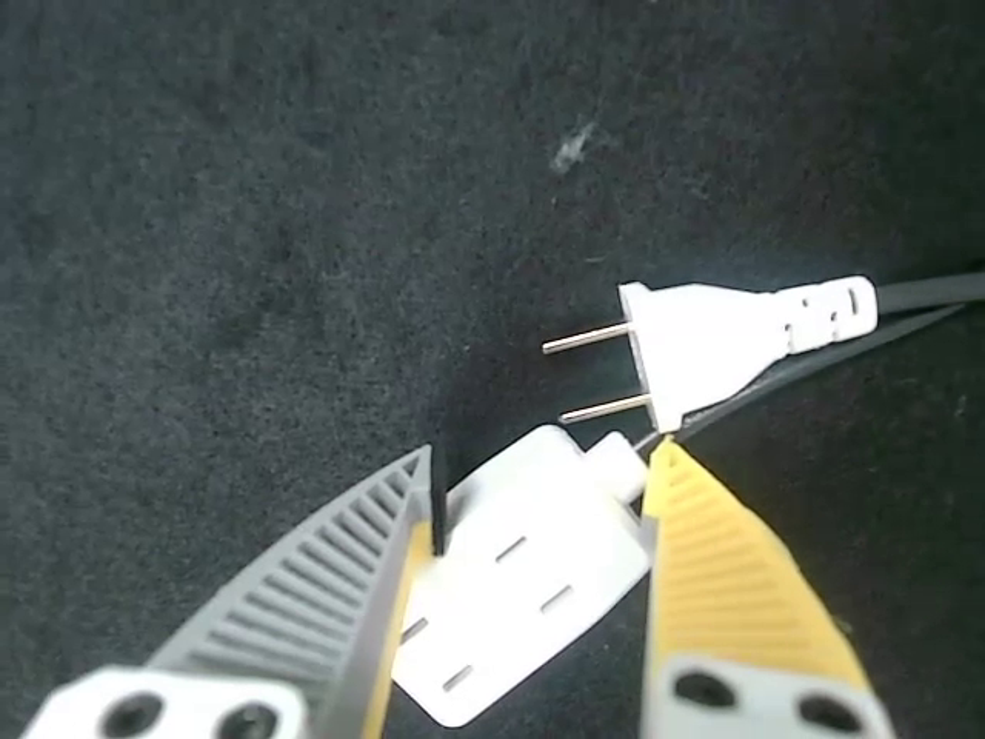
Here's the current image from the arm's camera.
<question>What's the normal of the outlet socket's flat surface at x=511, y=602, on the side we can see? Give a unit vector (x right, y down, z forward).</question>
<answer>(-0.03, 0.18, -0.98)</answer>
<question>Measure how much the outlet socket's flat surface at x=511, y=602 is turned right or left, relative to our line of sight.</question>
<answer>1° left</answer>
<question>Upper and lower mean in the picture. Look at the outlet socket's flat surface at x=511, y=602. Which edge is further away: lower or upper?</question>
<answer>the lower edge</answer>
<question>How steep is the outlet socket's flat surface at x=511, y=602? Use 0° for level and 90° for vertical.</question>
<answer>6°</answer>
